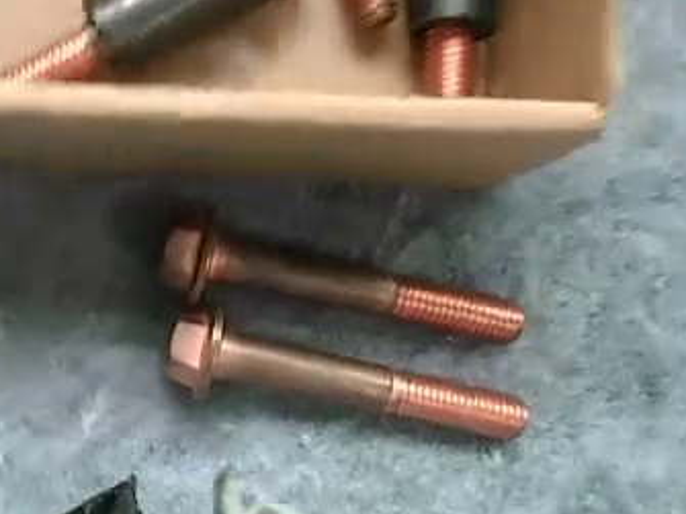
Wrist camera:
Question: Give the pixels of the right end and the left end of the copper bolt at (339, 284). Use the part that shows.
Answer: (524, 324) and (165, 246)

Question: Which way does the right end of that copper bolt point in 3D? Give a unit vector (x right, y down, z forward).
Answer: x=0.95, y=0.22, z=0.23

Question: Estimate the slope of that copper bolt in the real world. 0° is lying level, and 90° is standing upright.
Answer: 4°

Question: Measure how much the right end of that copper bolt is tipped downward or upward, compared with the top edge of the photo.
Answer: 12° downward

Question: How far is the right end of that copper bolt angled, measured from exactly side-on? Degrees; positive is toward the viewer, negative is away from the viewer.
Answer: -14

